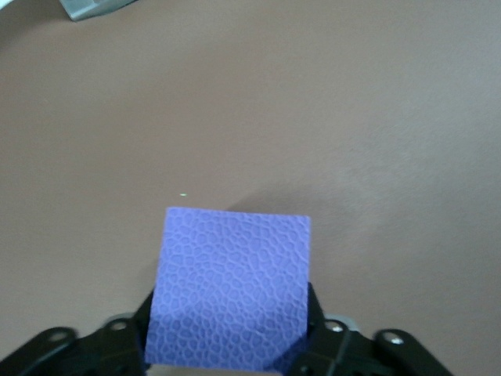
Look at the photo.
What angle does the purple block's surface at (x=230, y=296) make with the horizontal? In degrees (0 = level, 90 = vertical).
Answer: 3 deg.
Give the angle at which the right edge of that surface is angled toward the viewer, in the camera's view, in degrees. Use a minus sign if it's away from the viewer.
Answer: 4
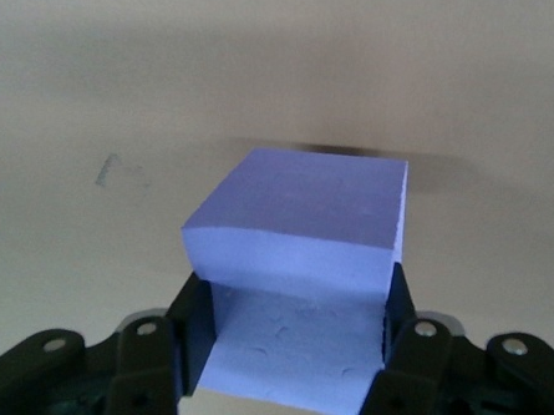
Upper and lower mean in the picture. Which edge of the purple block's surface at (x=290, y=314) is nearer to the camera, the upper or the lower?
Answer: Upper.
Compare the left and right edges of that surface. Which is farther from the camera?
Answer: Left.
